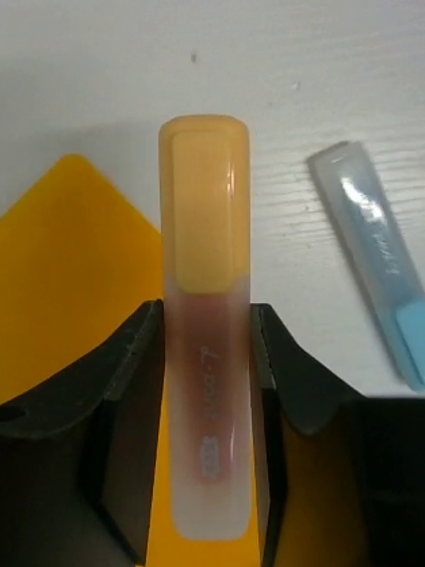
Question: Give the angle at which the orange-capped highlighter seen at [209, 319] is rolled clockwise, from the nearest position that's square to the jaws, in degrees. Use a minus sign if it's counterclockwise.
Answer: -1

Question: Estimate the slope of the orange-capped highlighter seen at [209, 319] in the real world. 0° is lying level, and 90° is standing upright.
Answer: 1°

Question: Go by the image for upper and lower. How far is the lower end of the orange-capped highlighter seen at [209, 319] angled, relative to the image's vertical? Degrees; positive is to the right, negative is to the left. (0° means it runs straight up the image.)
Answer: 2

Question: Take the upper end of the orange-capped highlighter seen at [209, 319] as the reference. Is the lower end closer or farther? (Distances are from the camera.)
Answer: farther

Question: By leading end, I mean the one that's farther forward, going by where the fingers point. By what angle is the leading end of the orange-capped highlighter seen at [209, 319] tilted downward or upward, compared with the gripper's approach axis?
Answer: up by 49°

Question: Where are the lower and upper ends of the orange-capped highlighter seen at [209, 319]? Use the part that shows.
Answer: [216, 539] and [204, 115]

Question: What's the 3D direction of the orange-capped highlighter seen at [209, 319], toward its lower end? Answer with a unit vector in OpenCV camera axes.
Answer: (0.03, 0.98, 0.21)

